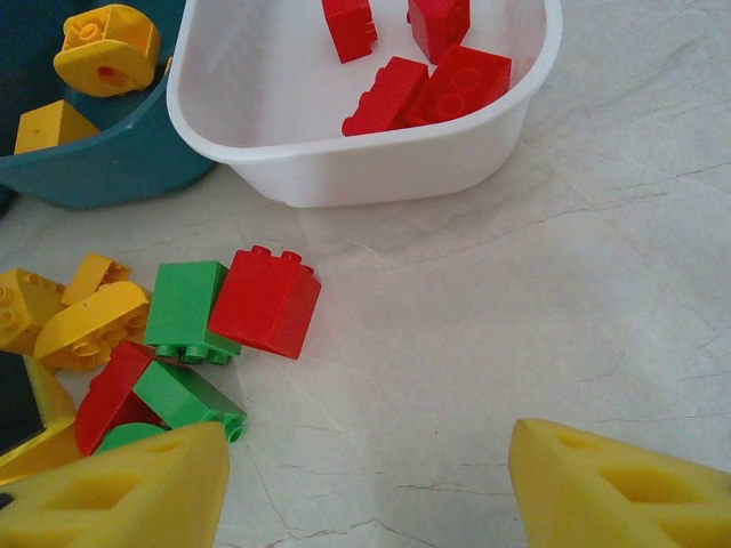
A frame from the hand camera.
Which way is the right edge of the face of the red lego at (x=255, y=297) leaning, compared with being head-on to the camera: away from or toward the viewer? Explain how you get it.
Normal (right, down, forward): x=-0.22, y=-0.35, z=-0.91
Result: Toward
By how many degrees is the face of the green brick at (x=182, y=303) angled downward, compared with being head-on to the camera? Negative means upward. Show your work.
Normal (right, down, forward): x=-0.24, y=-0.35, z=-0.90
Result: -21
